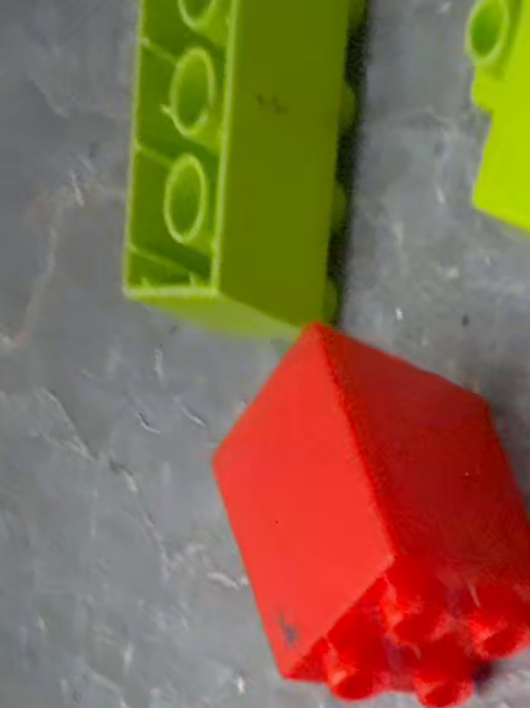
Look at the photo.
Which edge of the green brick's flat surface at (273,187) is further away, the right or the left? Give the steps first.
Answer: Normal (right, down, forward): (0.51, -0.09, -0.86)
Result: right
